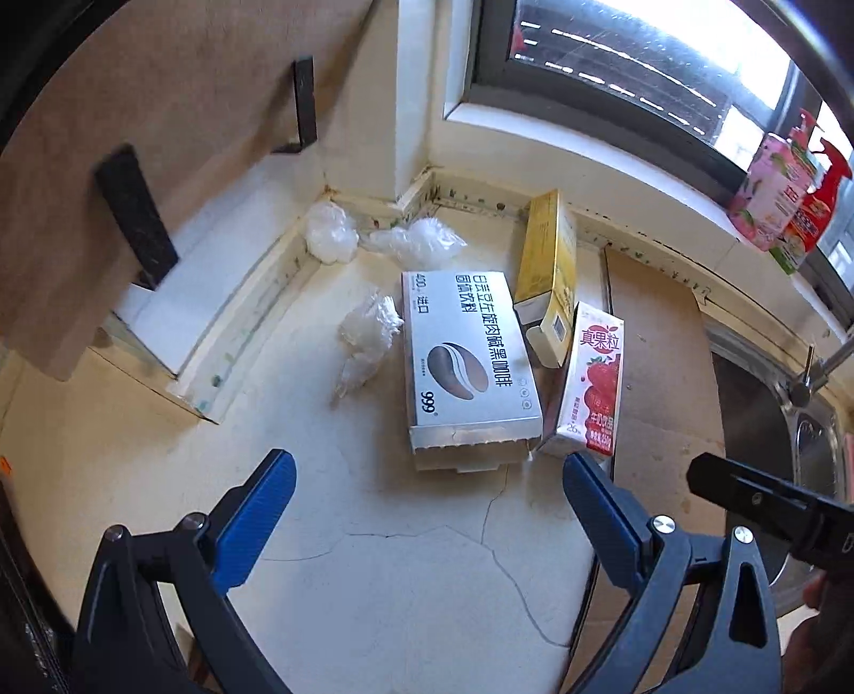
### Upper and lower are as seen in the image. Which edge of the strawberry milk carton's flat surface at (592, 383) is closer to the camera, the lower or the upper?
lower

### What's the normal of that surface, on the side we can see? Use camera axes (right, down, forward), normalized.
(0.06, -0.53, -0.85)

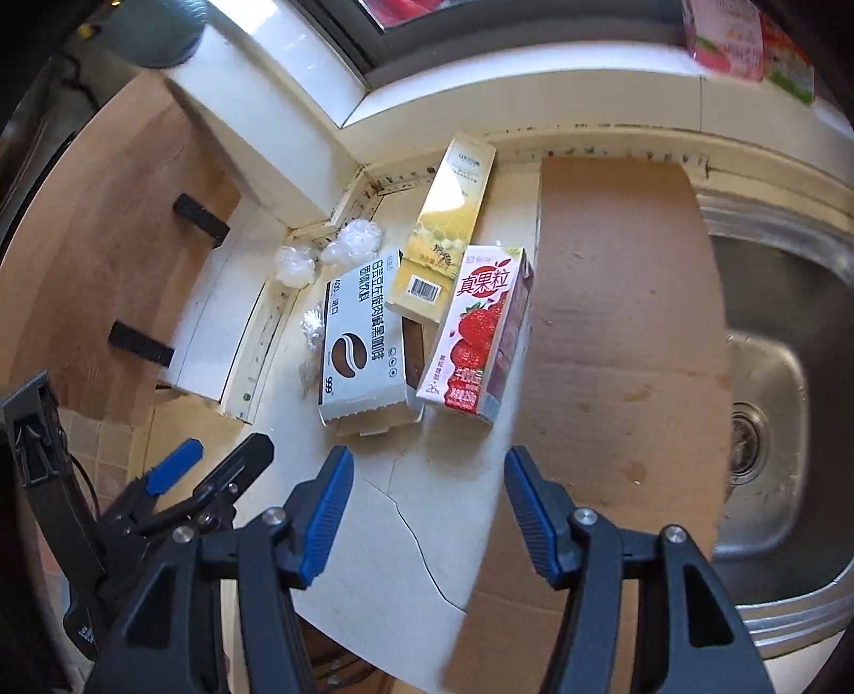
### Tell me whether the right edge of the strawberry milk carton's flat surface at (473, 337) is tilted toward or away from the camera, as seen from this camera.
toward

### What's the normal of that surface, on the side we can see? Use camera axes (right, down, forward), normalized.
(-0.45, -0.38, -0.81)

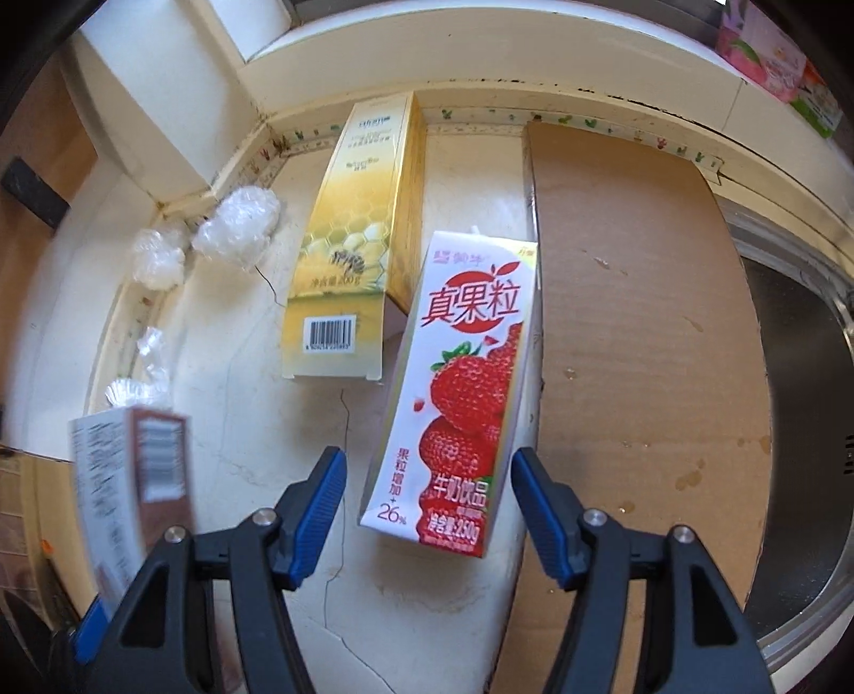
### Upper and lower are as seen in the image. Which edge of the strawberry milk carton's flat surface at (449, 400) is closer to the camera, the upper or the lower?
lower

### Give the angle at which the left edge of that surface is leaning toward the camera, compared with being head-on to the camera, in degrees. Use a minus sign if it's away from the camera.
-6

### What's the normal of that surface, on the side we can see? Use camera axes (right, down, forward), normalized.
(-0.17, -0.33, -0.93)

